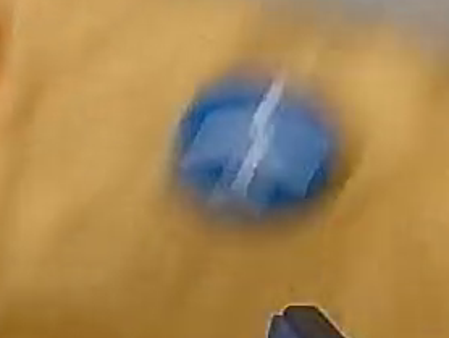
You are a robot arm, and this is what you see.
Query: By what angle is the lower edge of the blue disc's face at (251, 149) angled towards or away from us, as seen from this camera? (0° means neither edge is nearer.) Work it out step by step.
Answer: Normal (right, down, forward): x=0.09, y=-0.61, z=-0.78
Result: 39° towards.
